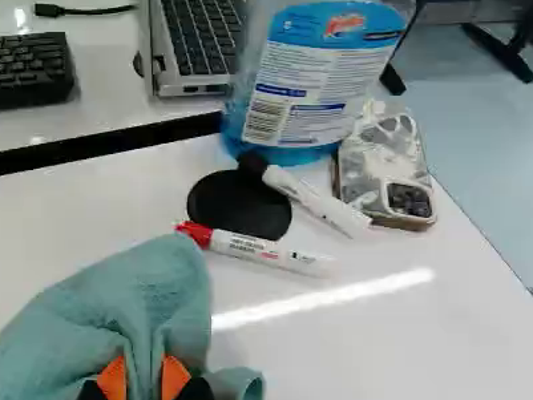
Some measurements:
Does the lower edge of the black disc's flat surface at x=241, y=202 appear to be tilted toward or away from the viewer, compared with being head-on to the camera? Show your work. Normal (right, down, forward): (0.26, -0.68, -0.69)
Result: Toward
